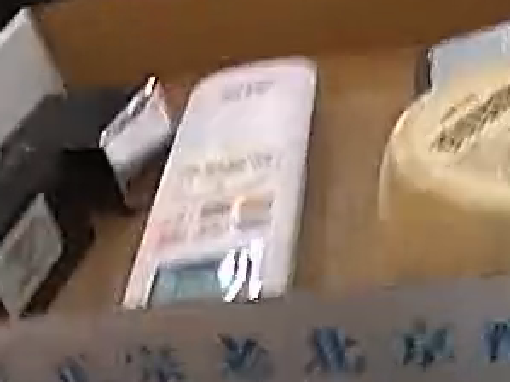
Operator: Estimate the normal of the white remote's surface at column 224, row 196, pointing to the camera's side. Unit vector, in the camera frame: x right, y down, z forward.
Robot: (-0.26, -0.83, -0.49)
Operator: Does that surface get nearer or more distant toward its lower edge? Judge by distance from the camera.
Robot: Nearer.
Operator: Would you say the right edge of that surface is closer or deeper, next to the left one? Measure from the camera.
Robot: Closer.
